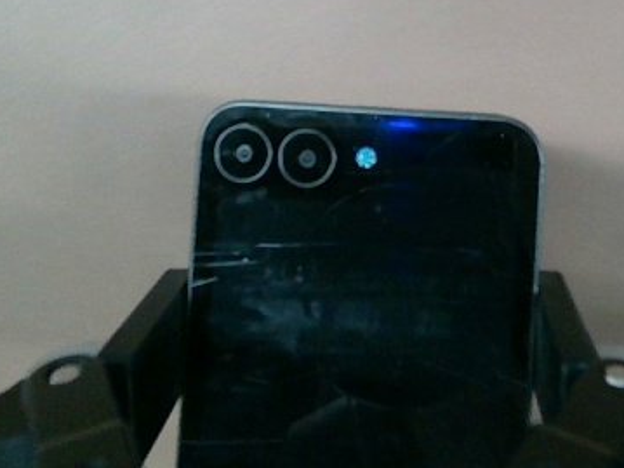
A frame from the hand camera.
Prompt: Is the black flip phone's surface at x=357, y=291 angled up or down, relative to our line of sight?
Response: down

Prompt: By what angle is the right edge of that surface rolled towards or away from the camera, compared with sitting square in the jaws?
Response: away by 1 degree

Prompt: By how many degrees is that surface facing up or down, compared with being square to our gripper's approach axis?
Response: up by 9 degrees

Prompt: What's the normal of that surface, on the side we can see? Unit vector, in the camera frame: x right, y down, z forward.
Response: (-0.11, 0.22, -0.97)

